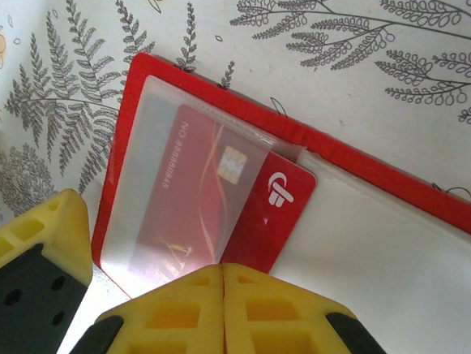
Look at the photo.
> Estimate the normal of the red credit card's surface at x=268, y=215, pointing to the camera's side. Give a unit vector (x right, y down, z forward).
[-0.46, 0.22, -0.86]
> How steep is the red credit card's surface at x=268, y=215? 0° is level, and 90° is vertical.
2°.
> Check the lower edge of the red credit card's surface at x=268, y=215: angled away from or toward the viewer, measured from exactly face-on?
Away.
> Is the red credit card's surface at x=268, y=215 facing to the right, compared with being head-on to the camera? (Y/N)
N
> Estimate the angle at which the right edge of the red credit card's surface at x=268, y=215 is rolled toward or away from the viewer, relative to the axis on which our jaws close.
30° toward.
